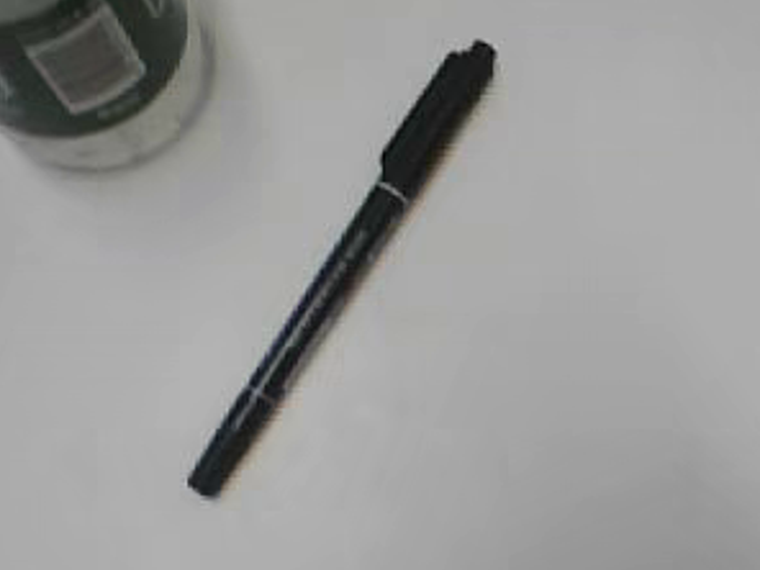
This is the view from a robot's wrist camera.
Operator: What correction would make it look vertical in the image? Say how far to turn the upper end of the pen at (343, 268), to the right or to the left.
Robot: turn it 32 degrees left
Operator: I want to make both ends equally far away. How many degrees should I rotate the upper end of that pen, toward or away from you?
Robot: turn it 11 degrees toward me
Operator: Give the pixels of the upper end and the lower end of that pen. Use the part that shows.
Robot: (483, 42) and (202, 495)
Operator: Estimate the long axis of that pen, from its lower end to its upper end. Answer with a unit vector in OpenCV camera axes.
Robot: (0.51, -0.84, 0.19)
